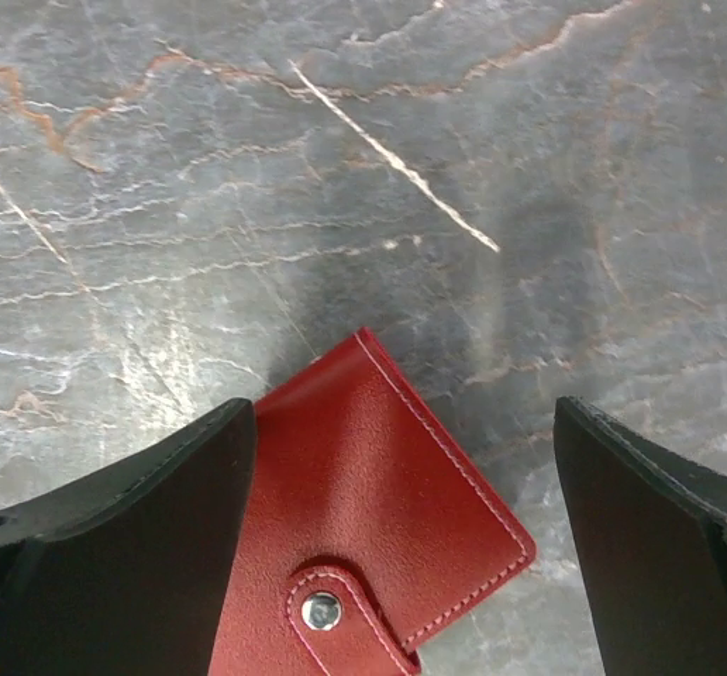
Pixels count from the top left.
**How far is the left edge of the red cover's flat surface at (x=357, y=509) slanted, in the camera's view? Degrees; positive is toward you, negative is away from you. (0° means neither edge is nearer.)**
-3

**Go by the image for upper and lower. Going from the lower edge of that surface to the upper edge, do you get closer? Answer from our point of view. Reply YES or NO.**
YES

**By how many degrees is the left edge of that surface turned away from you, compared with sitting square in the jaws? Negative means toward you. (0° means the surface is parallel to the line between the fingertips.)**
-3

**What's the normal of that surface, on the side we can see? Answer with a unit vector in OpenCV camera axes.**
[-0.03, 0.13, -0.99]

